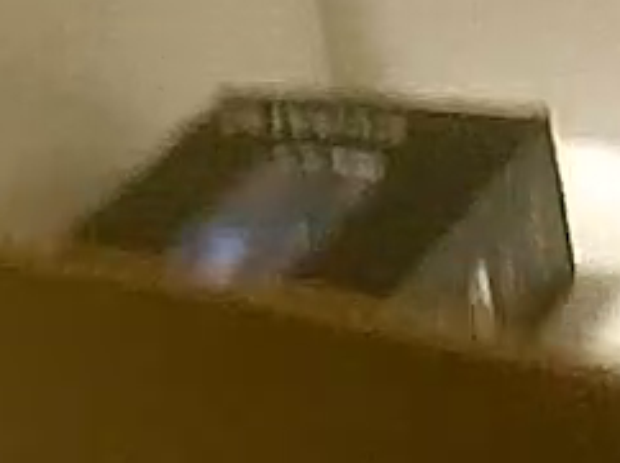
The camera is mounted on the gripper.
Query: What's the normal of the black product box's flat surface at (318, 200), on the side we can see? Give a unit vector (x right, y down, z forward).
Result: x=-0.16, y=-0.86, z=-0.48
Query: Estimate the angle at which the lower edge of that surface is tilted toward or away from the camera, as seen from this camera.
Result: 62 deg toward
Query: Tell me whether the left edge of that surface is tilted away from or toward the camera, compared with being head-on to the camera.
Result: away
